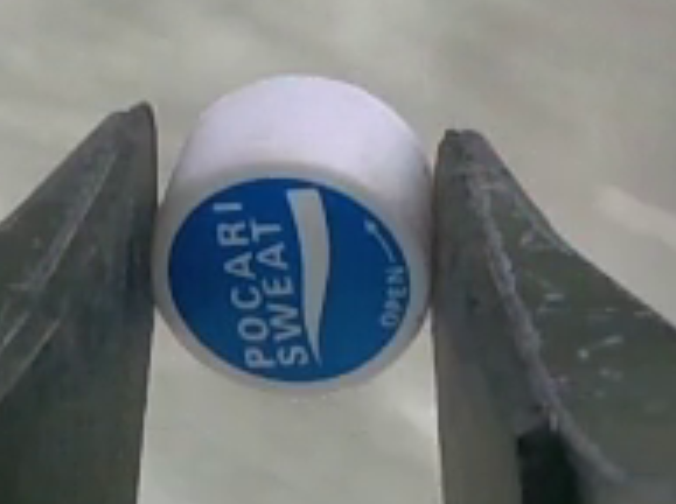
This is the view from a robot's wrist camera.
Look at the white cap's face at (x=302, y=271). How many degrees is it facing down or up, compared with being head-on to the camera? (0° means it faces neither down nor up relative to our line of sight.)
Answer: 29 deg down
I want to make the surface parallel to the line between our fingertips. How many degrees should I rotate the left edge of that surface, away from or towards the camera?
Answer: turn it 2 deg towards the camera
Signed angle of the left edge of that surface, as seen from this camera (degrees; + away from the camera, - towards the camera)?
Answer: 5
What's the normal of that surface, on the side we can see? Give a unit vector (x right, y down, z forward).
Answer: x=-0.06, y=0.48, z=-0.88
